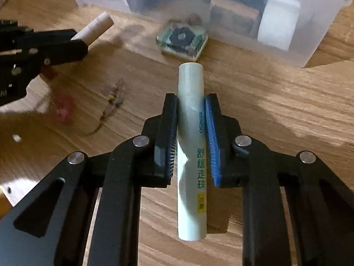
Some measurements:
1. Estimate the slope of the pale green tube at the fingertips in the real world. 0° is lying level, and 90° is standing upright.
10°
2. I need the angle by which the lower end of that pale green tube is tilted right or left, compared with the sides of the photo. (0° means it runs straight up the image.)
0°
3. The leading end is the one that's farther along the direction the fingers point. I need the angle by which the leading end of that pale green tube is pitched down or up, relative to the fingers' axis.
up by 48°
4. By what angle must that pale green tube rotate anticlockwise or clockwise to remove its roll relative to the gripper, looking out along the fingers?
0°
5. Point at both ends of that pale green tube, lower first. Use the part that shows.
column 192, row 241 and column 191, row 62
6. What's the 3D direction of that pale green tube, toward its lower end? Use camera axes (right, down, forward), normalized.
x=-0.01, y=1.00, z=-0.08
